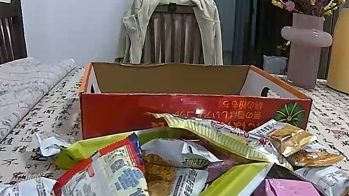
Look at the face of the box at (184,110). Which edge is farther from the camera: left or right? Right
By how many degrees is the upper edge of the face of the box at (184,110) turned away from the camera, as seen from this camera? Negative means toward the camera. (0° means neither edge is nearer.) -22
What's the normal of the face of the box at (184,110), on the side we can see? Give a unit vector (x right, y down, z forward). (0.19, 0.33, -0.92)
